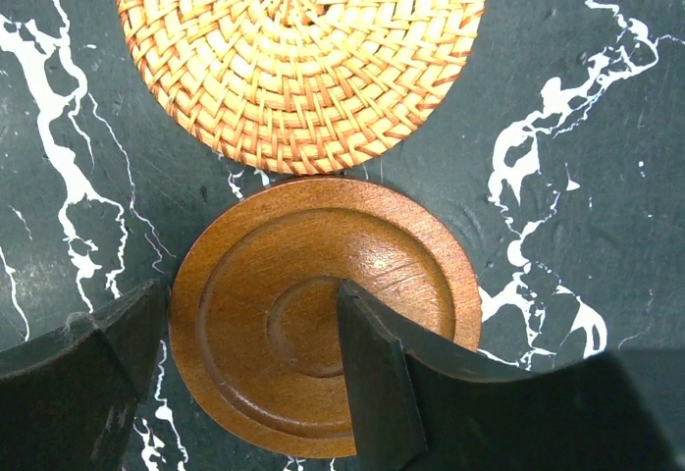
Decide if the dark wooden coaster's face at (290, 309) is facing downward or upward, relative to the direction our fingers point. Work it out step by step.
Normal (right, down, forward): [0.11, 0.29, -0.95]
Fingers: [-0.12, -0.76, 0.64]
Result: Upward
